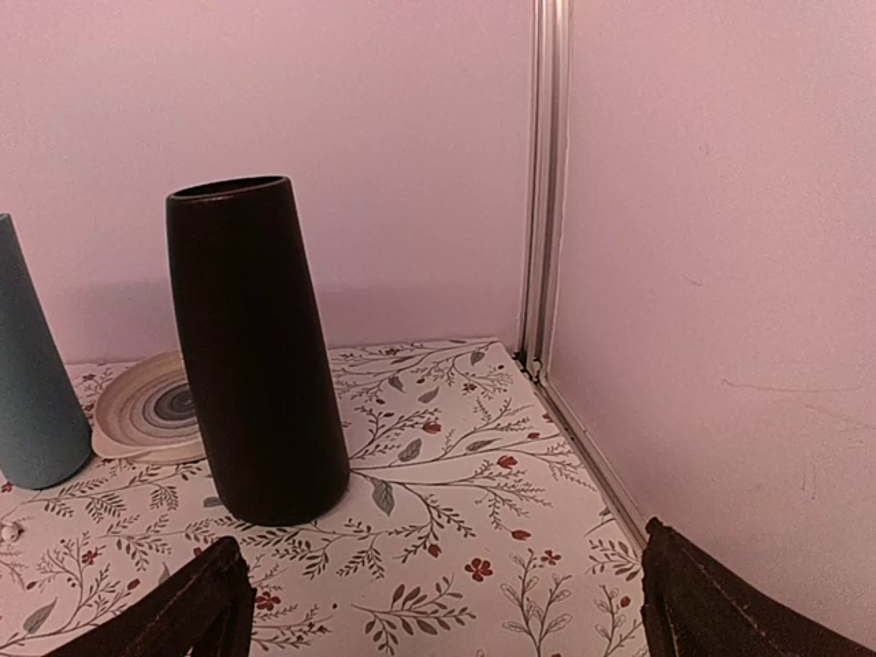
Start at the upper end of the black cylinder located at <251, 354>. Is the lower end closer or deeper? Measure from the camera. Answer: deeper
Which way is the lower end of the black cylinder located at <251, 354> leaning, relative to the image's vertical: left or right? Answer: right
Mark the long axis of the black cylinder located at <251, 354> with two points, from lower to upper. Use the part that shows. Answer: <290, 525> and <228, 180>
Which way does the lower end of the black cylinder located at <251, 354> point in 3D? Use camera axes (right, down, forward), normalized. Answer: [0.01, 0.93, 0.37]
